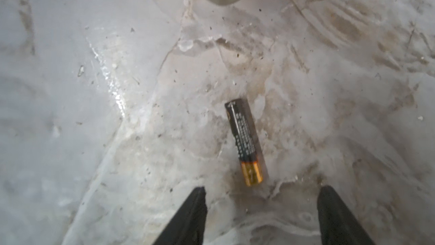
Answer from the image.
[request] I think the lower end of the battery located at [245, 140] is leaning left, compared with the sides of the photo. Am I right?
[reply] Nope
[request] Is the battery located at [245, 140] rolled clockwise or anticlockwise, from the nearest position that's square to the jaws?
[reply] Anticlockwise
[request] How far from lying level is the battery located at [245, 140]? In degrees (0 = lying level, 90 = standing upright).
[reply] 2°
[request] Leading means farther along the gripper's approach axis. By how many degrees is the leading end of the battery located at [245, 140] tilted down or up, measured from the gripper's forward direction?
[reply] Up by 56°
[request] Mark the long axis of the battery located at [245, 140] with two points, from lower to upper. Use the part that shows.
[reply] [257, 184] and [235, 99]
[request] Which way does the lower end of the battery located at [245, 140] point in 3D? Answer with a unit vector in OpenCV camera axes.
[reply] (0.28, 0.96, 0.04)
